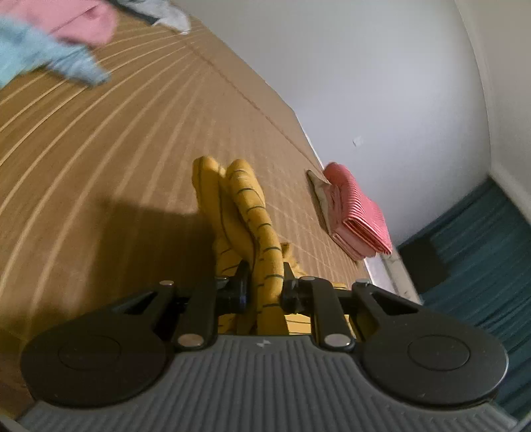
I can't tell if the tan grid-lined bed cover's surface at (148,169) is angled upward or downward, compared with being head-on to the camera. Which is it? upward
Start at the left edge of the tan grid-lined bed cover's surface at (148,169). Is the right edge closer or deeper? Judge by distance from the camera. deeper
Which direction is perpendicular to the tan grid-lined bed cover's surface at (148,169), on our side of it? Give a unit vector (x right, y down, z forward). (0.75, -0.51, -0.43)
